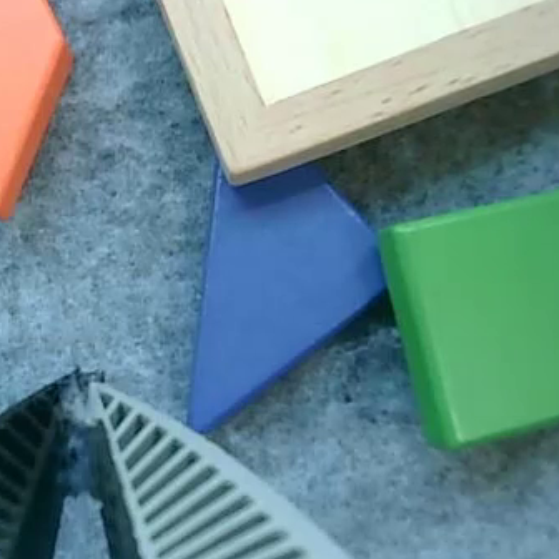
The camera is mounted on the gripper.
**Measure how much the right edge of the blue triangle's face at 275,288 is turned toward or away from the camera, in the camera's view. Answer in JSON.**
{"direction": "toward", "degrees": 2}

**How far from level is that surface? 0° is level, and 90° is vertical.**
2°

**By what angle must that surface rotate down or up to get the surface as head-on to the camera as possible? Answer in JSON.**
{"turn": "down", "degrees": 5}

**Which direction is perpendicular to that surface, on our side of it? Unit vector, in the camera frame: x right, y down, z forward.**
(-0.02, -0.10, -0.99)

